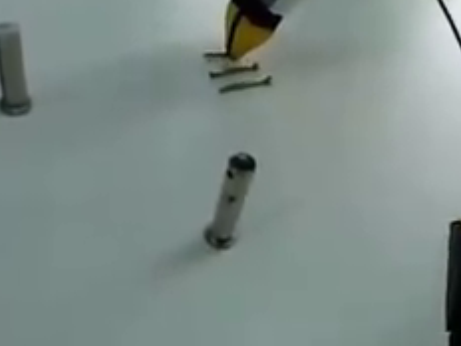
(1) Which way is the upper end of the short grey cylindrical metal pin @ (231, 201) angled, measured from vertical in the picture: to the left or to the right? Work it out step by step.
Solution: Ends: upper (245, 153); lower (216, 248)
Result: To the right.
